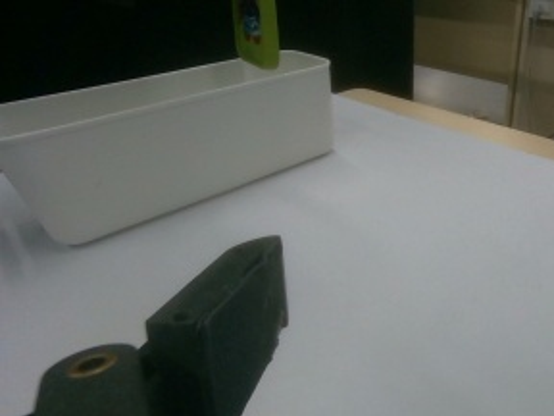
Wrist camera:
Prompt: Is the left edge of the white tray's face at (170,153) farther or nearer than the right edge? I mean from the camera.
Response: nearer

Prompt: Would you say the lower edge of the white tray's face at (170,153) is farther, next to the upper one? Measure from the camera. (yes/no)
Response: yes

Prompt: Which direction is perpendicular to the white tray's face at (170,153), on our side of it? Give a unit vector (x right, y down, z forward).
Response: [0.46, 0.38, -0.80]

